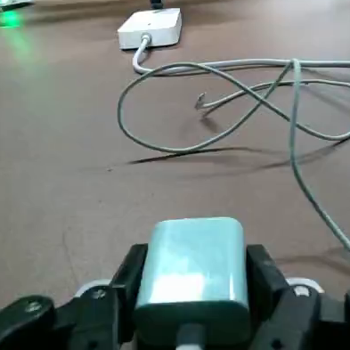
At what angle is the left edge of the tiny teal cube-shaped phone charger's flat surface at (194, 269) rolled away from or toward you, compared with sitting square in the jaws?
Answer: 2 deg away from me
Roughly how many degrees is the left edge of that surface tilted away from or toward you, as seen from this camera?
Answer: 7 deg away from me
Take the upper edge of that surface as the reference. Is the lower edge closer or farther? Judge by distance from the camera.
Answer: closer
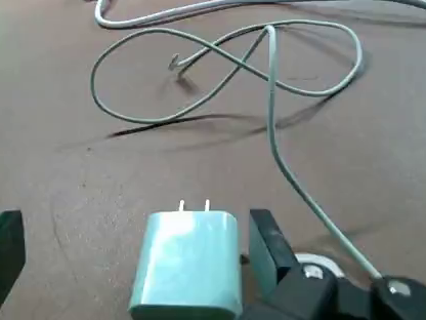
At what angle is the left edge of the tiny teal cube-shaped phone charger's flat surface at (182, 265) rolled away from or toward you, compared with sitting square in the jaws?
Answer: 11 deg away from me
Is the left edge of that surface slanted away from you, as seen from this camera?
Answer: yes
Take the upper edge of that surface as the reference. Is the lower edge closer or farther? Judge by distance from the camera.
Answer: closer
